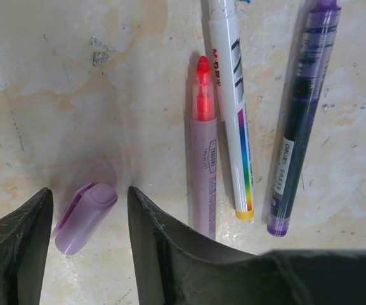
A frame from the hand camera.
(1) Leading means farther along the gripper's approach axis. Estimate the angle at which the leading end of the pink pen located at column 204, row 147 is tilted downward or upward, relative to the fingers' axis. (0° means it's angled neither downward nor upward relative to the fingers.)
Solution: up by 68°
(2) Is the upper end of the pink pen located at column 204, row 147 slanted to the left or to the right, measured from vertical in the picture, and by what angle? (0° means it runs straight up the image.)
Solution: left by 1°
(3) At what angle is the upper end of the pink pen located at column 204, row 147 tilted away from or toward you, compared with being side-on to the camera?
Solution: toward by 32°
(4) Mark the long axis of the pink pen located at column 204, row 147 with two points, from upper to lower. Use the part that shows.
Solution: column 201, row 56 and column 205, row 238
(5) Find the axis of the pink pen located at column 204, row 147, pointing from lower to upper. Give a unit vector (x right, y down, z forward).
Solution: x=-0.05, y=-0.87, z=-0.49
